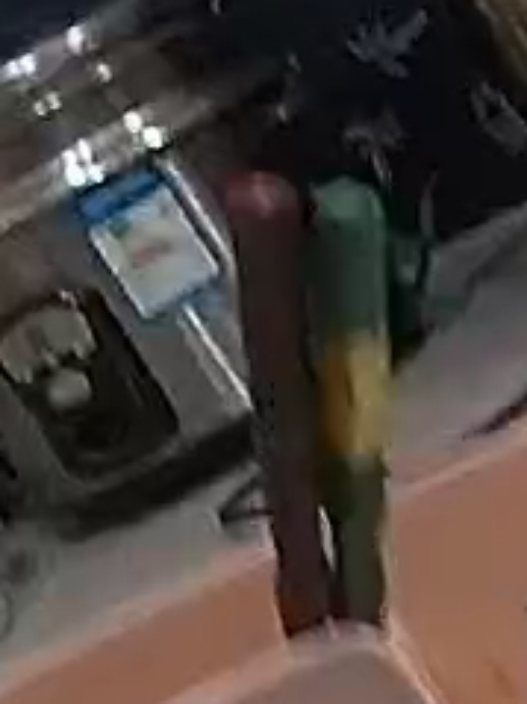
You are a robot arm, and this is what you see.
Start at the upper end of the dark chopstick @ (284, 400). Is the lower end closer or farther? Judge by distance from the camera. Farther.
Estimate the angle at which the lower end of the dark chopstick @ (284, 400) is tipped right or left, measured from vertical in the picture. 5° right.
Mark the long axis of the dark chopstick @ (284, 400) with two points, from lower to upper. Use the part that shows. (306, 632) and (263, 171)
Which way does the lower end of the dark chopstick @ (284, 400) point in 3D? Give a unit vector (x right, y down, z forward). (0.09, 0.85, 0.53)
